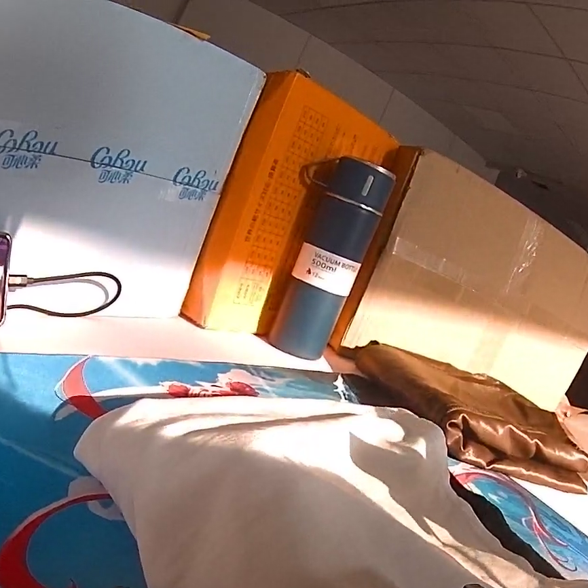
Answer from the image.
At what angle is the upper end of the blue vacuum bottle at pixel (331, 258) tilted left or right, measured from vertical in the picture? Right by 22 deg.
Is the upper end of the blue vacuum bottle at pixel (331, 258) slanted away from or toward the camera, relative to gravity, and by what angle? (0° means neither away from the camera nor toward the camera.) Toward the camera by 2 deg.
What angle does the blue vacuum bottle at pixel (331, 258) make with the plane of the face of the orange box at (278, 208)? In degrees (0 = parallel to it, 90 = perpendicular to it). 3 deg.
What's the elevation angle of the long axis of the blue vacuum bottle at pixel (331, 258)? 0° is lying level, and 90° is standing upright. 88 deg.
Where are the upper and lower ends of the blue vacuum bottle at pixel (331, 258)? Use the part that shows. (369, 162) and (293, 355)
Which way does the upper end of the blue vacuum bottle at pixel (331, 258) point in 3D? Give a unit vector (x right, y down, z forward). (0.34, -0.93, -0.16)
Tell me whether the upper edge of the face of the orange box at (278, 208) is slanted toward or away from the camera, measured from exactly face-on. Toward the camera.
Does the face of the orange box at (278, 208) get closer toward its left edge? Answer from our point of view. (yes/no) Yes.
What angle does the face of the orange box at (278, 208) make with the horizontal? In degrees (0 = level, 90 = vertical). 89 deg.
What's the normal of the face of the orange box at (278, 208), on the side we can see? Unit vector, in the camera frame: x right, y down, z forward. (0.66, 0.32, -0.68)
